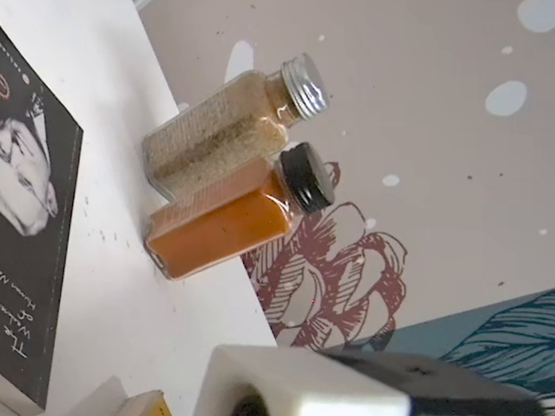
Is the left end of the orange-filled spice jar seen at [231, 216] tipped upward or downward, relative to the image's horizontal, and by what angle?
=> 25 deg downward
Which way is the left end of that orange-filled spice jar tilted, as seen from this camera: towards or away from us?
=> away from us
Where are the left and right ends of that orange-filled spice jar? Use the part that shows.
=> [150, 254] and [327, 171]
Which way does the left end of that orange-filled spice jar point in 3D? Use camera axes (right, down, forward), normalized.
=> (-0.90, 0.39, 0.18)
